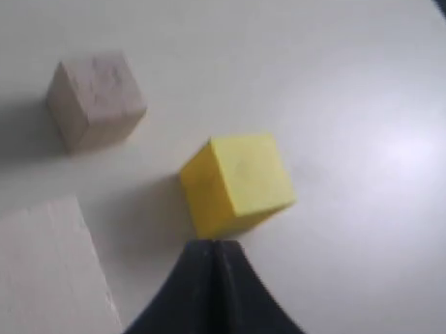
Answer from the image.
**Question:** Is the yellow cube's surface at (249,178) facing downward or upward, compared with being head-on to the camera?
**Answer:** upward

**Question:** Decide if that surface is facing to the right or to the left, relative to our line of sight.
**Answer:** to the right

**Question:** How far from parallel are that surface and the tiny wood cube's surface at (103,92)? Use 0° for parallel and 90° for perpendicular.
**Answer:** 1°

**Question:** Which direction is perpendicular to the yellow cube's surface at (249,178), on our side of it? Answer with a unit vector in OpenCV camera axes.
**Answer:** (0.51, -0.38, -0.77)

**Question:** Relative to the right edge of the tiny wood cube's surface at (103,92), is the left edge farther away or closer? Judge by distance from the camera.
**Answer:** closer

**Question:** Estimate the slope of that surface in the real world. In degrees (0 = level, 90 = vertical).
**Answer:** 1°

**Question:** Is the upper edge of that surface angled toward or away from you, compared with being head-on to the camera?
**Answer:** away from me

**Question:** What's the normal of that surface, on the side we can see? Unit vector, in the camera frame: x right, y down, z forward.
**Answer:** (0.50, -0.38, -0.78)

